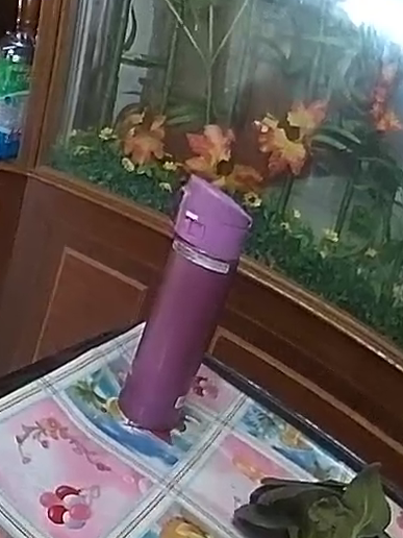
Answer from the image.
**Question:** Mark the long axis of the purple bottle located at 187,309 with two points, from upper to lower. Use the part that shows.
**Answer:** 221,186 and 143,428

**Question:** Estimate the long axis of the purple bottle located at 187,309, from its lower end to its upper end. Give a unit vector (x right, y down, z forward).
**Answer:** [0.32, -0.91, -0.27]

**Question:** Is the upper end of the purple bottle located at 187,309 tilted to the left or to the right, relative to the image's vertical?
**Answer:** right

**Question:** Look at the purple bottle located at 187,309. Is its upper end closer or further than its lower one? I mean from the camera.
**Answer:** closer

